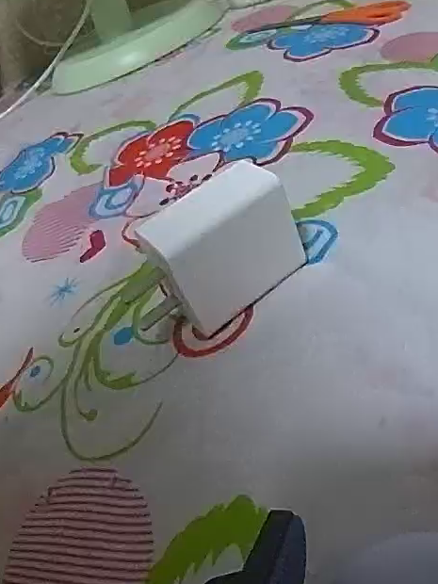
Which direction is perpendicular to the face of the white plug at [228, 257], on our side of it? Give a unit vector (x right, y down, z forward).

(0.50, 0.39, -0.77)

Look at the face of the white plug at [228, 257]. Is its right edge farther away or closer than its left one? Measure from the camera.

Farther away.

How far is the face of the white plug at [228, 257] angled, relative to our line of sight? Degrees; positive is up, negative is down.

-24

